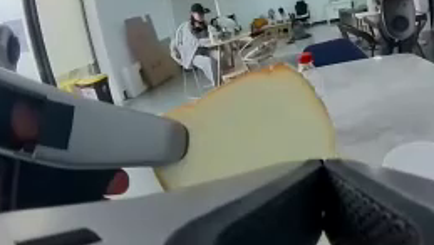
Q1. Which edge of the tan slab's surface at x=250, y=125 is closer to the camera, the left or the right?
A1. left

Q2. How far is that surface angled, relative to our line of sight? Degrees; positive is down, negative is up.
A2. -17

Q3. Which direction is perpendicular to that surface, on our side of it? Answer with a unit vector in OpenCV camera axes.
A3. x=0.19, y=-0.28, z=-0.94

